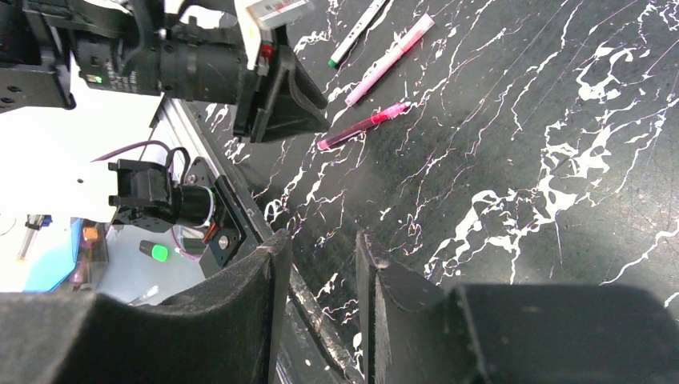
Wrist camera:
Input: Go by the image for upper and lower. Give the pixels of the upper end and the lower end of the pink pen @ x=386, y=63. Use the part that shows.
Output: x=430, y=17 and x=346, y=104
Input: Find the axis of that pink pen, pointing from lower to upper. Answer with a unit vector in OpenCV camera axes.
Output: x=0.67, y=-0.59, z=-0.45
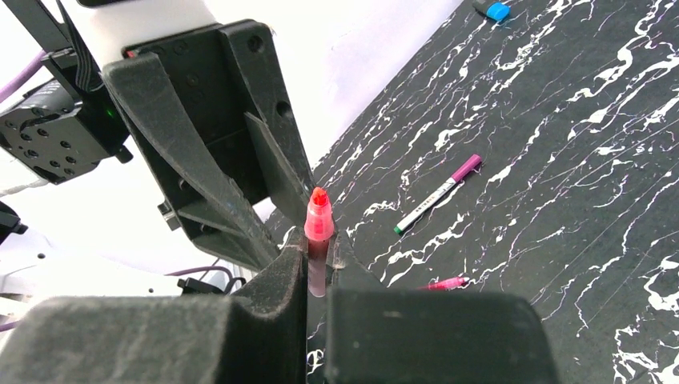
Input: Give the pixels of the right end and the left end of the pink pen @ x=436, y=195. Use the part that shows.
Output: x=479, y=156 and x=395, y=232
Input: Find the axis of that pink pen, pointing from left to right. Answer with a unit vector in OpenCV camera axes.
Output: x=0.70, y=-0.68, z=-0.19
